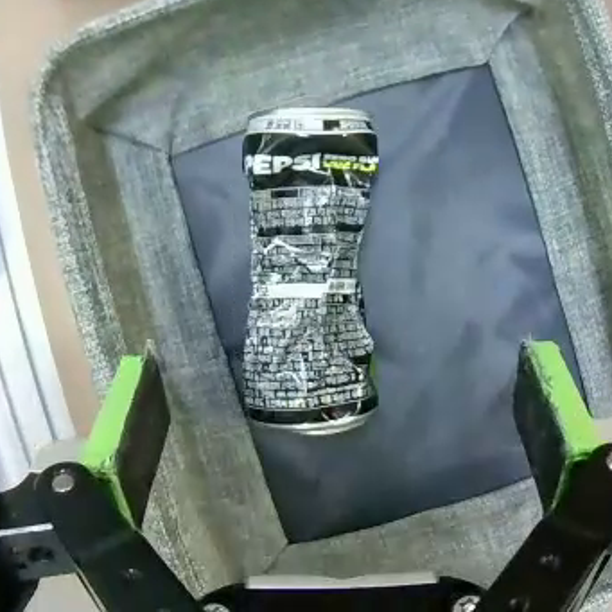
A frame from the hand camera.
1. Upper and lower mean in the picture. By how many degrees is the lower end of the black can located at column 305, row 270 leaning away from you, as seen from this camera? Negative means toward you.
8
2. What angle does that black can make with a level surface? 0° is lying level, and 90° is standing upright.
4°.
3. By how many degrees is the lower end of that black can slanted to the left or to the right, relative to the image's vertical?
To the left by 1°.
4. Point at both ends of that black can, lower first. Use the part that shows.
column 301, row 433 and column 309, row 107
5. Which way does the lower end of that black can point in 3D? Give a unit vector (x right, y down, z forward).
x=-0.03, y=0.98, z=0.19
